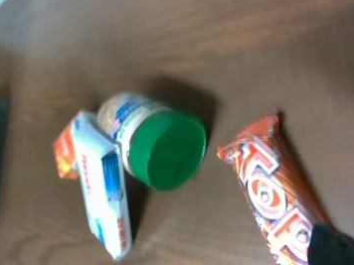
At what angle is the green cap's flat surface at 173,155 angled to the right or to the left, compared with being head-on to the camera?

Right by 42 degrees.

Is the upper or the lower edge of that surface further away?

Lower.

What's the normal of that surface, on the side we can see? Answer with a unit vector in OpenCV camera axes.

(0.63, 0.33, -0.71)

